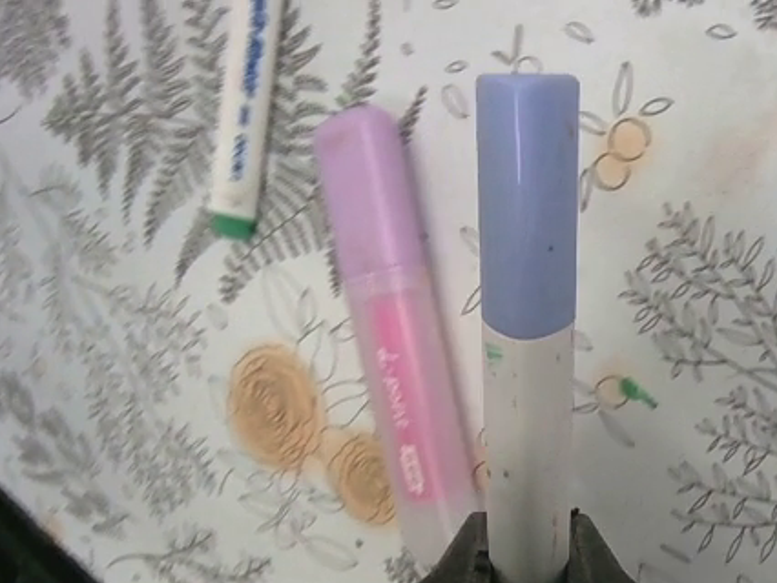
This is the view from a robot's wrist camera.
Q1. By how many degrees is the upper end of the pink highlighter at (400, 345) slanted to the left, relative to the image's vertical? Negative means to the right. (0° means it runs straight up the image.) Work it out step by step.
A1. Ends: upper (345, 108); lower (451, 561)
Result: 13

